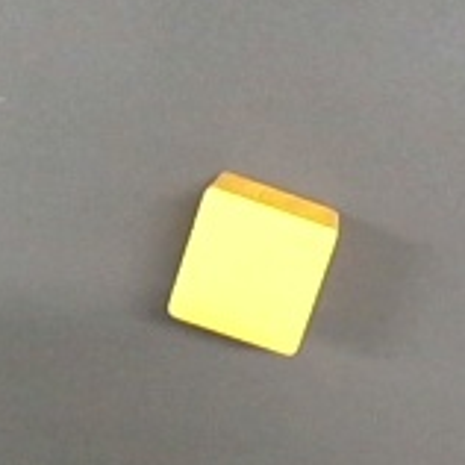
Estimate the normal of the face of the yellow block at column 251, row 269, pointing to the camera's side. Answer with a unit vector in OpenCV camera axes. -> (-0.04, 0.15, -0.99)
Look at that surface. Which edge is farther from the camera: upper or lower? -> Lower
